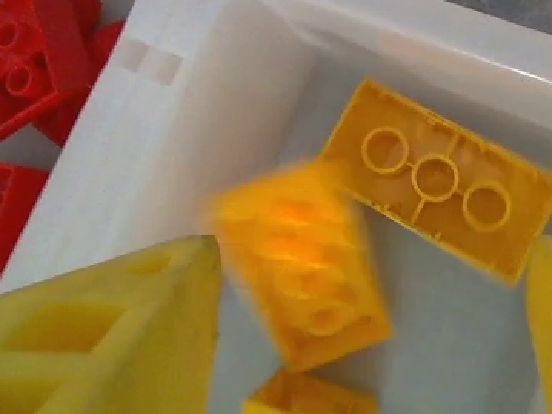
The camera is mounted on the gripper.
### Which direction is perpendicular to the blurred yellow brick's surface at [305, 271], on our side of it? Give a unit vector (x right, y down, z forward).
x=-0.08, y=0.41, z=-0.91

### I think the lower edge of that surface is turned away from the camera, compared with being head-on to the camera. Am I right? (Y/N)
Y

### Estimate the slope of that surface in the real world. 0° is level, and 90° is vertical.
29 degrees

